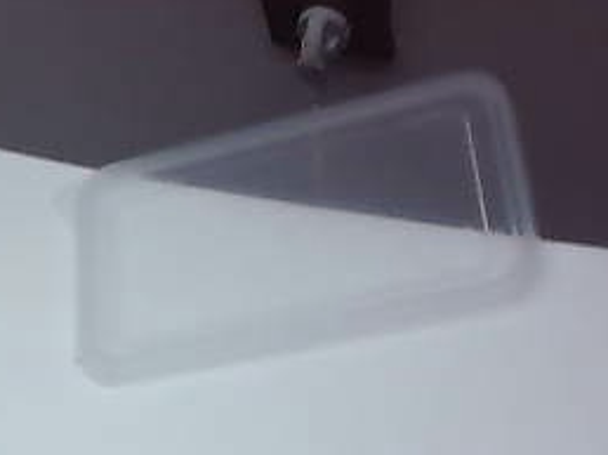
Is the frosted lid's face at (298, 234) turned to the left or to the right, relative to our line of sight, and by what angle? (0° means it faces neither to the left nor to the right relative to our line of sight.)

Left by 10 deg.

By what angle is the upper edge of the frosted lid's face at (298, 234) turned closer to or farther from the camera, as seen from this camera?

Farther by 35 deg.

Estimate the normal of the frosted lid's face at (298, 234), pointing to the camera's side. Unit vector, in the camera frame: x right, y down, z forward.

[-0.14, -0.57, -0.81]

